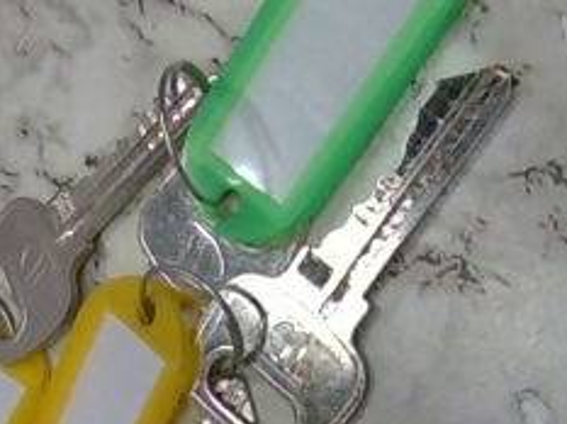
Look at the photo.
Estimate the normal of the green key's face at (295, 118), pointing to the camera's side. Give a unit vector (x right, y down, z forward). x=-0.43, y=-0.21, z=-0.88
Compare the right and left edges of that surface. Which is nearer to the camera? Right.
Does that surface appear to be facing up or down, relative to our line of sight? Up.
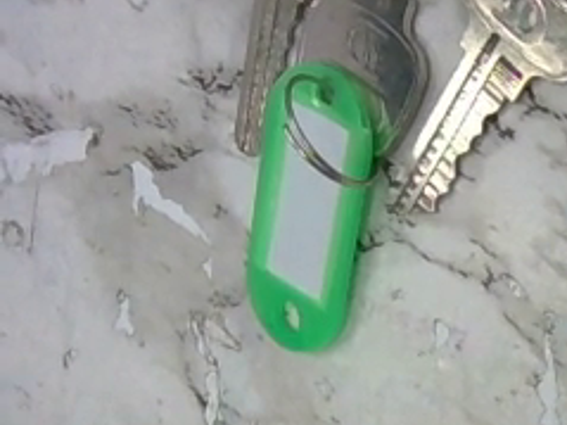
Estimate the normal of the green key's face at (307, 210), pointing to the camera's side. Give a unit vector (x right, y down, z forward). x=-0.74, y=0.04, z=-0.67
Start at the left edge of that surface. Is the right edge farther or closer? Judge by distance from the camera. Closer.
